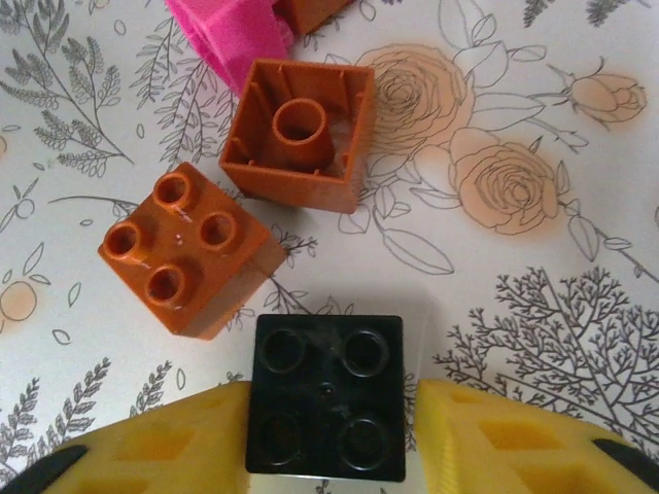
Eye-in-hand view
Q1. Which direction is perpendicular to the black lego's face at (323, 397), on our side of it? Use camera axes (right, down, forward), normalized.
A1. [-0.10, -0.29, -0.95]

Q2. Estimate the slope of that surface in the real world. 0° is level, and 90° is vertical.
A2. 3 degrees

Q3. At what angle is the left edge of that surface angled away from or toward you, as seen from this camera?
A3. 6 degrees away

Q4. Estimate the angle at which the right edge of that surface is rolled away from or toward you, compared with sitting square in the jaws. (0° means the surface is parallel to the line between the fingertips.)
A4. 5 degrees toward

